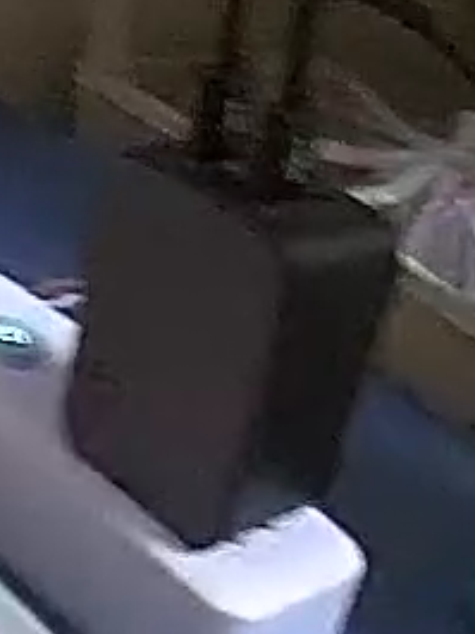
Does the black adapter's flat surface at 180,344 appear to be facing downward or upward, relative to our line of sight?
Down.

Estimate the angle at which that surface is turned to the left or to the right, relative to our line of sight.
Left by 36 degrees.

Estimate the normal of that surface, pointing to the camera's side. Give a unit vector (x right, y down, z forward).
(-0.55, 0.22, -0.81)

